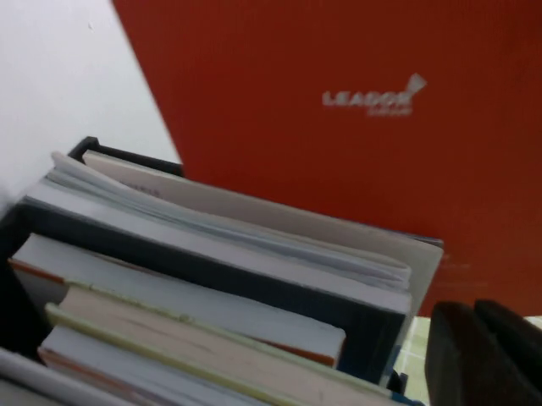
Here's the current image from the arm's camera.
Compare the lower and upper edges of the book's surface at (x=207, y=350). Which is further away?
upper
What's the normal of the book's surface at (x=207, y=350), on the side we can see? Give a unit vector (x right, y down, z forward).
(0.04, -0.75, -0.66)
